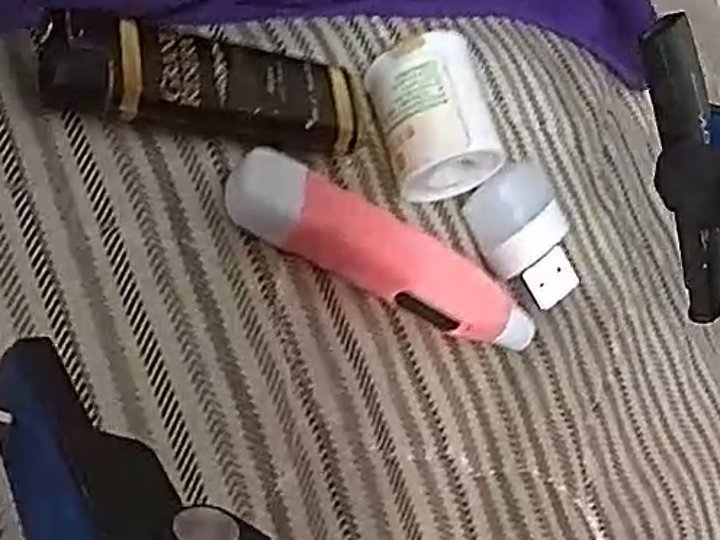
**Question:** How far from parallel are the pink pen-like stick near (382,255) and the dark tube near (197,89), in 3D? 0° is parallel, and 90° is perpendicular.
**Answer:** 19 degrees

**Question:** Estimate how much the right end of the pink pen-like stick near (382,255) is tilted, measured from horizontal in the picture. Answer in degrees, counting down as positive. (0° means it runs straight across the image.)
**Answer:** 29

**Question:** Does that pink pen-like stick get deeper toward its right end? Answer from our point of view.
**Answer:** yep

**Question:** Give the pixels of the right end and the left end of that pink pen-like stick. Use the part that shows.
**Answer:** (530,339) and (229,174)

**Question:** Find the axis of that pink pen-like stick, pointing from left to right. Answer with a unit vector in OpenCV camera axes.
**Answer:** x=0.79, y=0.40, z=0.46

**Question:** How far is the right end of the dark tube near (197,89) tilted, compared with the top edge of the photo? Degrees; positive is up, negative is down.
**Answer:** -13

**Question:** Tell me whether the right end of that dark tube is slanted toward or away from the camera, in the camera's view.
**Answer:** away

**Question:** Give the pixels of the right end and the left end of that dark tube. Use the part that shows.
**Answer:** (362,128) and (30,53)

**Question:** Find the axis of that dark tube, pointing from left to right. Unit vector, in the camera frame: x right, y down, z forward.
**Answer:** x=0.77, y=0.12, z=0.62

